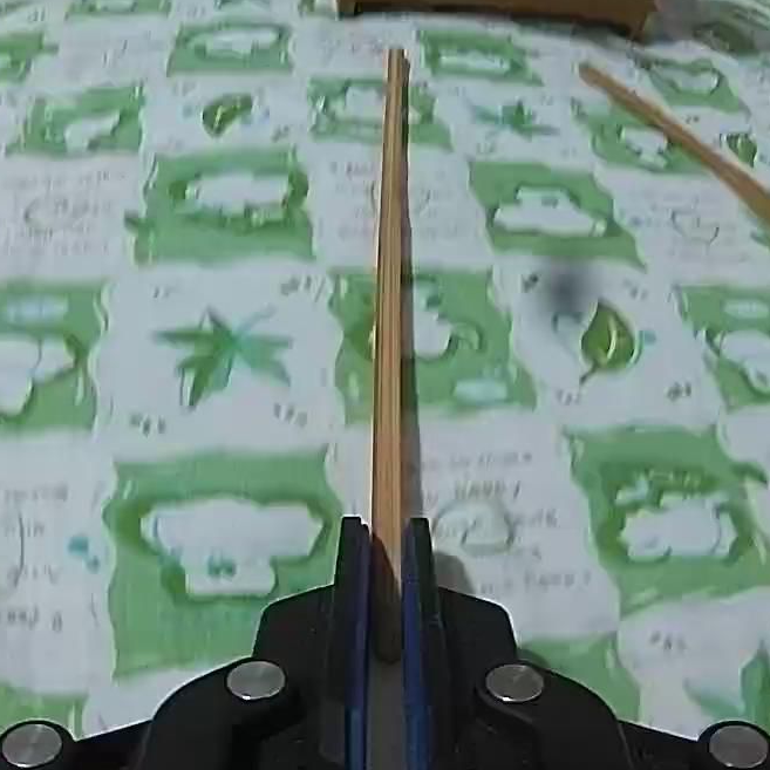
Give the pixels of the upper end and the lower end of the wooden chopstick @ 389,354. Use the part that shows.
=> 395,48 and 382,660
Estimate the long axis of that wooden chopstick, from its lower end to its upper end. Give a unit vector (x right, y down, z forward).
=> (0.02, -0.79, 0.62)
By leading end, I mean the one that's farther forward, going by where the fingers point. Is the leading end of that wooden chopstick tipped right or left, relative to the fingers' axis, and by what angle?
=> 2 degrees right
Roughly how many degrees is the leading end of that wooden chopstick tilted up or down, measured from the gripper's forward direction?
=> 35 degrees up
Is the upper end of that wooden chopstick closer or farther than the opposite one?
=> farther
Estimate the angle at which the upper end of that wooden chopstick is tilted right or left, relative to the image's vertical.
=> 1 degree right
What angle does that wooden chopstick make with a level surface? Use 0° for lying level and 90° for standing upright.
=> 1 degree
